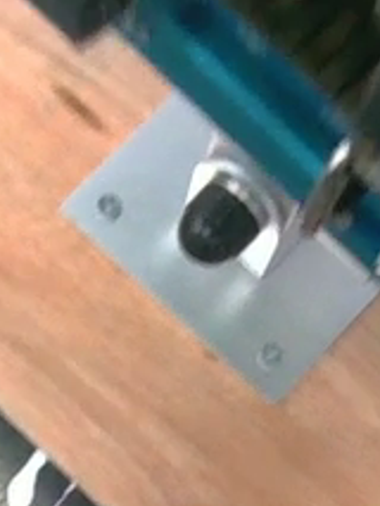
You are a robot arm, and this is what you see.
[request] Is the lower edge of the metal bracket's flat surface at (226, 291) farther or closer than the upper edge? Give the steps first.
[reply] Normal (right, down, forward): (0.05, -0.35, -0.93)
Result: Closer
